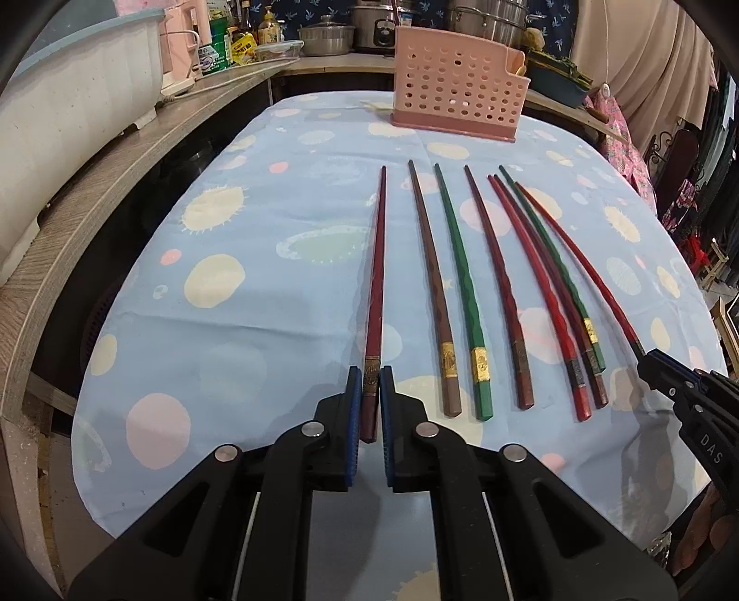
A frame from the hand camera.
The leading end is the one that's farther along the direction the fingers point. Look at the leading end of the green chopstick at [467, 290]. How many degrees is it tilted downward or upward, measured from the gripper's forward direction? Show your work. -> Ends: upper [435, 163]; lower [485, 420]
Axis, lower to upper (right, down, forward): (0.04, -0.82, 0.57)
Fingers: (-0.01, -0.27, 0.96)
Result: Up by 40°.
